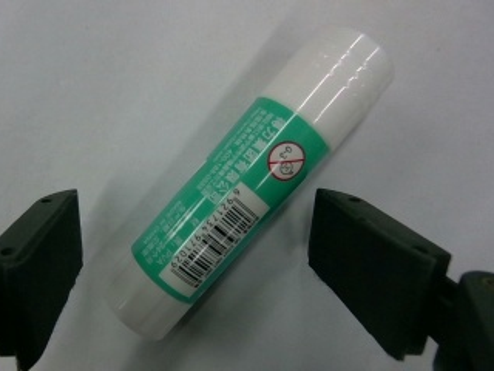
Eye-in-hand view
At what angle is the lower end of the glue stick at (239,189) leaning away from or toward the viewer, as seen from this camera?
3 deg toward
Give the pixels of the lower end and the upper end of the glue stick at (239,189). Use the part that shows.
(124,322) and (369,38)
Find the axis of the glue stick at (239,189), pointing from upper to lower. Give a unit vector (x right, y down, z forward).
x=-0.64, y=0.76, z=-0.06
